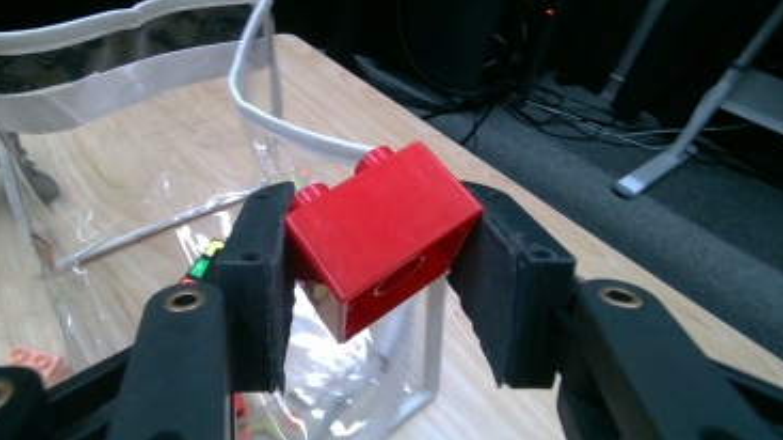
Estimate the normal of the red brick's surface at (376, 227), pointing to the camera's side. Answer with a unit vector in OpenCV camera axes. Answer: [0.12, -0.42, -0.90]
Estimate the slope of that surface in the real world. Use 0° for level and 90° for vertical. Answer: 20 deg
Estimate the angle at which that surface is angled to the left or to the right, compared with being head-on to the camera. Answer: 6 deg right
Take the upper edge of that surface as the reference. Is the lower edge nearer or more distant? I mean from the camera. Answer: nearer
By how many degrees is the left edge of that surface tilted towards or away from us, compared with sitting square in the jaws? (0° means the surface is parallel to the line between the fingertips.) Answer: 0 deg
